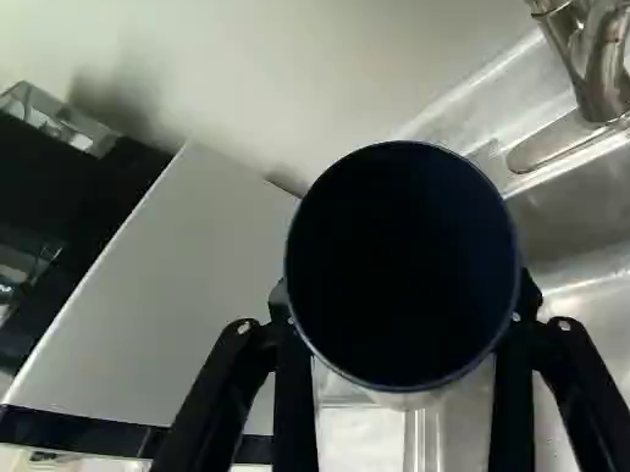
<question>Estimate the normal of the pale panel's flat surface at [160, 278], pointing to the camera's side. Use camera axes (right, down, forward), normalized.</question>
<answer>(0.57, -0.31, -0.76)</answer>
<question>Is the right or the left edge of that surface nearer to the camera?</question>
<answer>Left</answer>
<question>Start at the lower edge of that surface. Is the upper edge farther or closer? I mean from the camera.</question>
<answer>Farther</answer>
